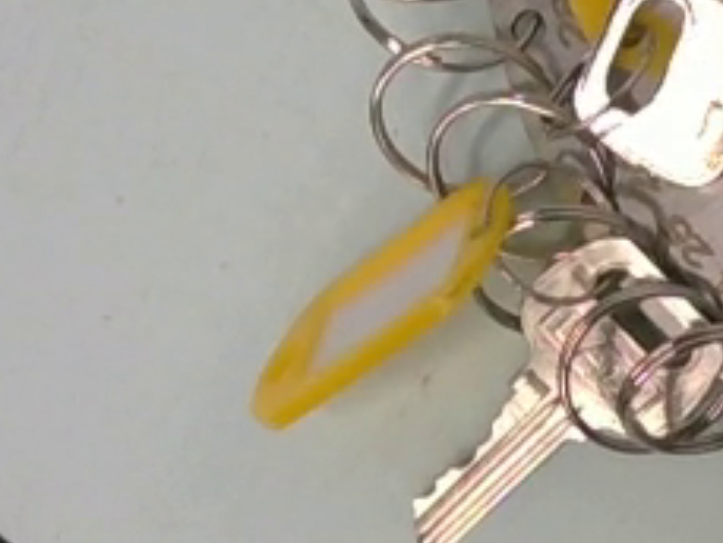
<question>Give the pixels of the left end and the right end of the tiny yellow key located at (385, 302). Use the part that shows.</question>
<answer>(249, 411) and (512, 200)</answer>
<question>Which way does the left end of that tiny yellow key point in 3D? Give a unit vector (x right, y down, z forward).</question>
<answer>x=-0.58, y=0.53, z=0.62</answer>
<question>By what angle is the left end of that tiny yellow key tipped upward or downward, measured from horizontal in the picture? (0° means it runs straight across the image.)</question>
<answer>39° down</answer>
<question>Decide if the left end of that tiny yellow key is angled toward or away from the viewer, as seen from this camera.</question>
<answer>away</answer>
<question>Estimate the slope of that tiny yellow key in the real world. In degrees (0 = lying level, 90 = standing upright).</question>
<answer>12°</answer>
